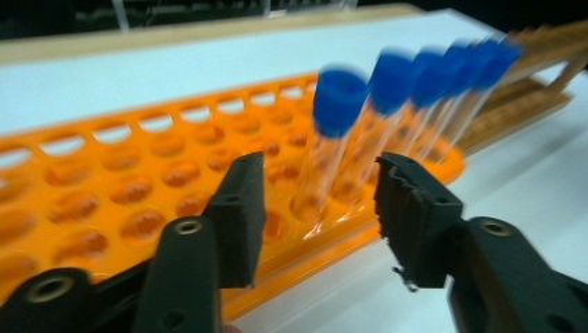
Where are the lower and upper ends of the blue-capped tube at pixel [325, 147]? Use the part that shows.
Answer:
[302, 221] and [349, 69]
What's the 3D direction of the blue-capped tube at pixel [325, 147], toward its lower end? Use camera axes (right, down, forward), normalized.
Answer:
(-0.15, 0.70, 0.70)
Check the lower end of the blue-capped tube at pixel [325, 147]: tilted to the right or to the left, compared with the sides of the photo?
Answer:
Left
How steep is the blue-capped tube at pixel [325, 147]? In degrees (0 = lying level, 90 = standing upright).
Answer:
88 degrees
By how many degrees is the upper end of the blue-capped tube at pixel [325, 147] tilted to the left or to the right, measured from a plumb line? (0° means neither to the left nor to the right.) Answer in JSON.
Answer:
{"direction": "right", "degrees": 2}
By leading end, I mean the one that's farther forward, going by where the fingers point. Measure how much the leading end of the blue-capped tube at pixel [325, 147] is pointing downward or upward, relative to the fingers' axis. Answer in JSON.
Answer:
{"direction": "down", "degrees": 62}
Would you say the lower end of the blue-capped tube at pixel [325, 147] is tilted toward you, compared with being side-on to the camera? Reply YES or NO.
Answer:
NO
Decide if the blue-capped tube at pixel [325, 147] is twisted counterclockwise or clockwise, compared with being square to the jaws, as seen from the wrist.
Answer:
CW
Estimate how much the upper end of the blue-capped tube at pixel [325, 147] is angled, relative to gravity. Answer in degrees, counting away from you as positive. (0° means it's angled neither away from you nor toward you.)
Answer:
1
